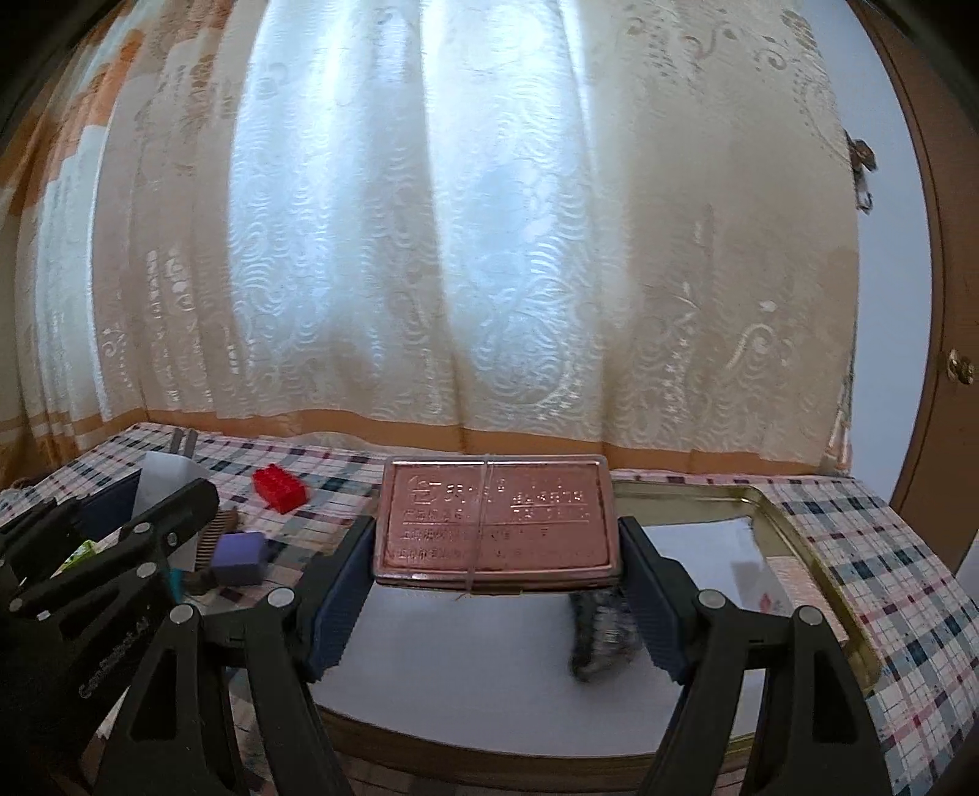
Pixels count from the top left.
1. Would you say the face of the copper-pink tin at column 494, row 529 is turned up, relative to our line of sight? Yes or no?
yes
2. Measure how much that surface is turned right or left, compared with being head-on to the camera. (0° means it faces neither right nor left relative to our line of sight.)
4 deg left
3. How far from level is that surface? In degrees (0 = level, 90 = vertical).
29 deg
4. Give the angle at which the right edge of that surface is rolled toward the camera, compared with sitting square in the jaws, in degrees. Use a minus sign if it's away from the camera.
4
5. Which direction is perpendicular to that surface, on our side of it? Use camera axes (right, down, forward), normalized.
x=-0.07, y=-0.68, z=-0.73
